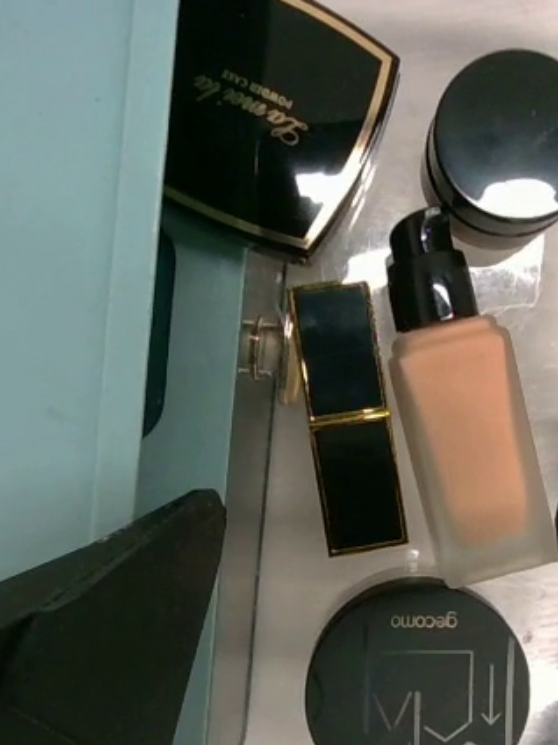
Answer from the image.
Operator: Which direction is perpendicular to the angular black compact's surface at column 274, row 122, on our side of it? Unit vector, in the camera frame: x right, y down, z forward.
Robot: (-0.10, -0.03, -0.99)
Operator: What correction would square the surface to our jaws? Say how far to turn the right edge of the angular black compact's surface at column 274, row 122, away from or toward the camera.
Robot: turn it toward the camera by 7 degrees
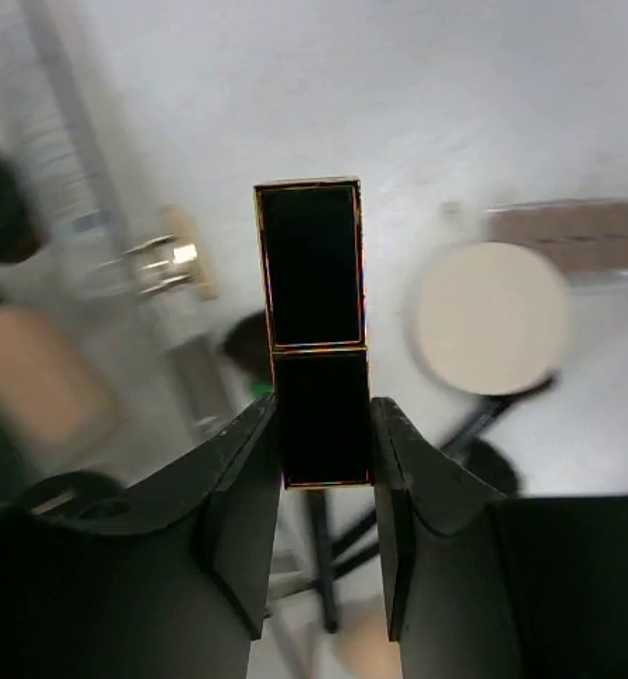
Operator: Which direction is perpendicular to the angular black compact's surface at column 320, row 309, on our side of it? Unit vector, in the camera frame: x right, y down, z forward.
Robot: (-0.11, 0.27, -0.96)
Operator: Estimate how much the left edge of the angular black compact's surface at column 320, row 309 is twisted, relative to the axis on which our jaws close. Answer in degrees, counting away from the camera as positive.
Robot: 2
